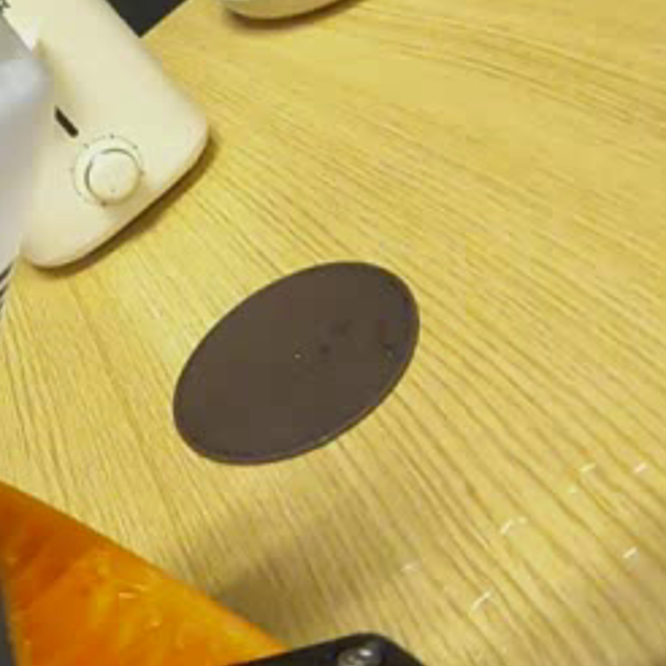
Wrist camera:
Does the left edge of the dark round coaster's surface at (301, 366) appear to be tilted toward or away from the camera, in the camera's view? Away.
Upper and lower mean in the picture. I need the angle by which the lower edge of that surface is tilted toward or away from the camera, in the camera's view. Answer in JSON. {"direction": "toward", "degrees": 40}
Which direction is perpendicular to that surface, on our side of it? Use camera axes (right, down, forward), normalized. [-0.38, -0.61, -0.69]
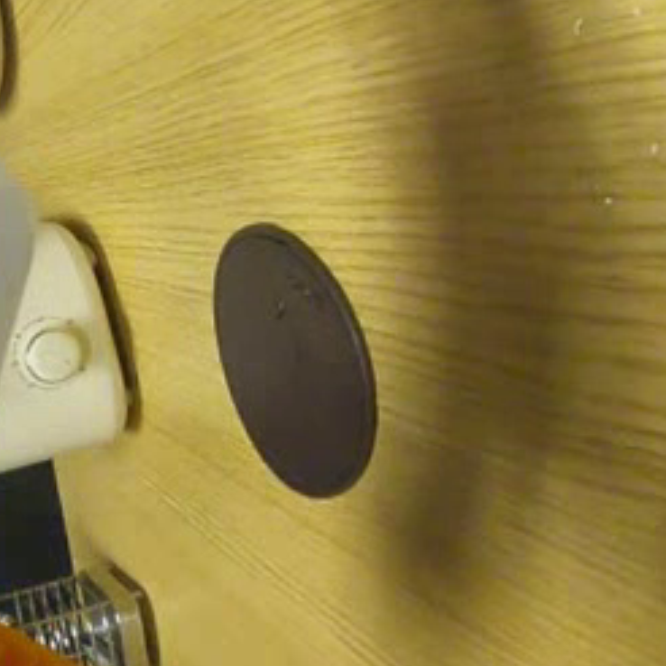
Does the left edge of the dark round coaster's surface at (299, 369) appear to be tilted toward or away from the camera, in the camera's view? Away.
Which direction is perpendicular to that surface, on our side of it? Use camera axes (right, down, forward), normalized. [-0.81, 0.24, -0.53]
